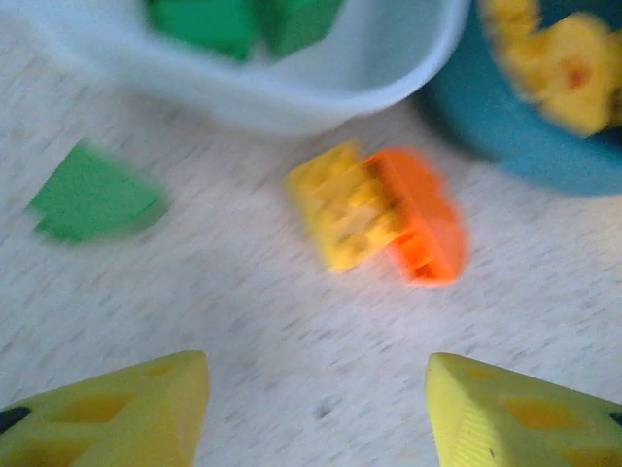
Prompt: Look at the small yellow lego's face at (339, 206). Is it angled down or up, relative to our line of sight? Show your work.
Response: Normal (right, down, forward): (0.24, -0.09, -0.97)
Result: up

